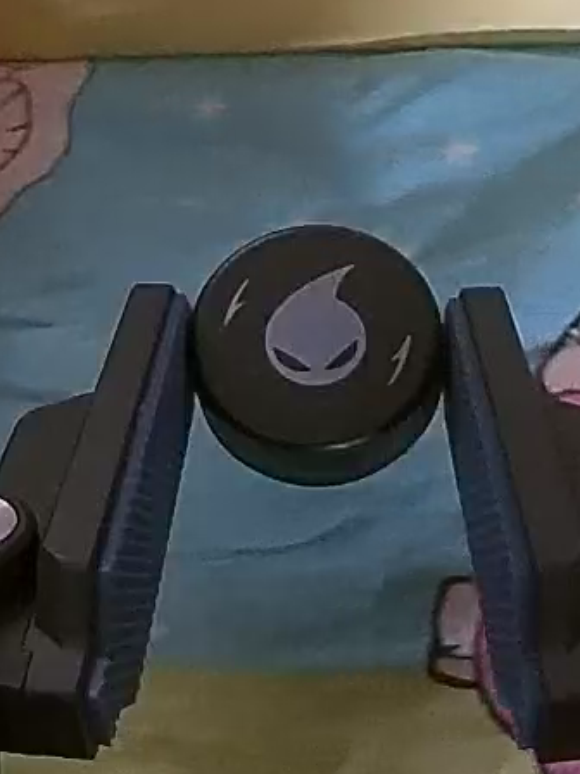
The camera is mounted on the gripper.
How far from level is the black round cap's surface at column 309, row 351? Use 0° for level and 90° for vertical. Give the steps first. Normal (right, down, forward): [-0.08, -0.35, -0.93]
Up: [-0.19, -0.42, -0.89]
Result: 8 deg
